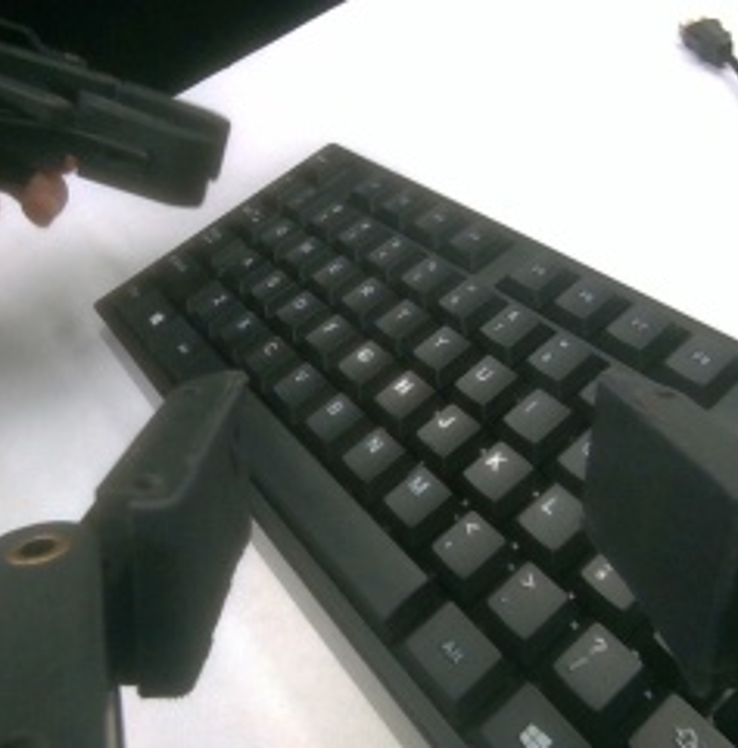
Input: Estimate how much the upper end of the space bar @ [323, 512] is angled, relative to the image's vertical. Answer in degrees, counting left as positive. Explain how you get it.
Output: Ends: upper [240, 408]; lower [410, 621]
Result: 39
